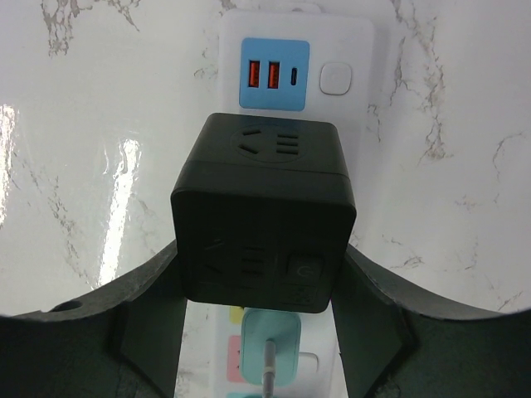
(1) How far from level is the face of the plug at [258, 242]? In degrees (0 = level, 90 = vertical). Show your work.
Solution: Normal (right, down, forward): [-0.07, 0.52, -0.85]
Up: [-0.03, 0.22, -0.98]
Result: 19°.
